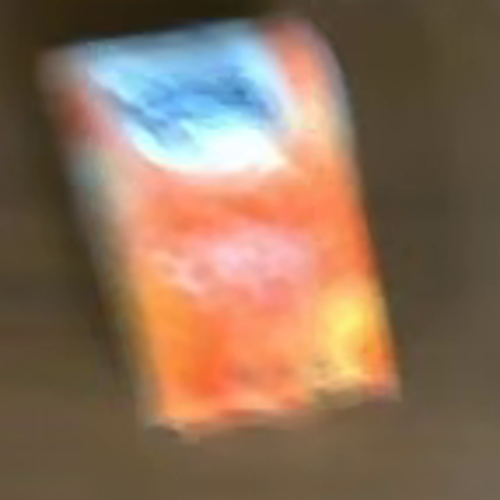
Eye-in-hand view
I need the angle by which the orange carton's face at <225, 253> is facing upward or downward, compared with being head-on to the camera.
Up by 1°
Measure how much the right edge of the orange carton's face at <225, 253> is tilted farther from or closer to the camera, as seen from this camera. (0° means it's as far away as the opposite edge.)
Closer by 4°
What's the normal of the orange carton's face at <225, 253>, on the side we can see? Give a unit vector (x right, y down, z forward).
[-0.06, -0.02, -1.00]
